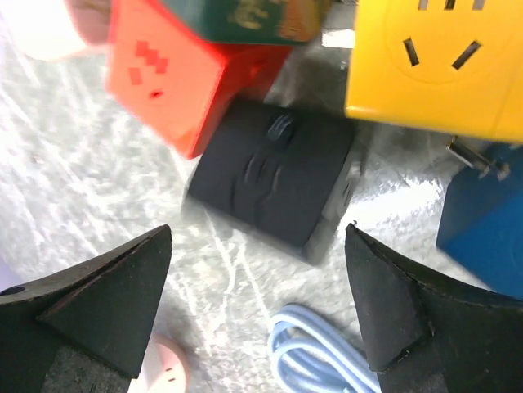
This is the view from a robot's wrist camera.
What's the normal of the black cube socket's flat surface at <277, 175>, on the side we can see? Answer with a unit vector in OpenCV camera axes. x=-0.33, y=0.04, z=-0.94
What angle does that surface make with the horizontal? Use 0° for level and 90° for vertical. 29 degrees.
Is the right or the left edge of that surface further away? Left.
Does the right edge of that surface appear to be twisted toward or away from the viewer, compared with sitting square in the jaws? Toward.
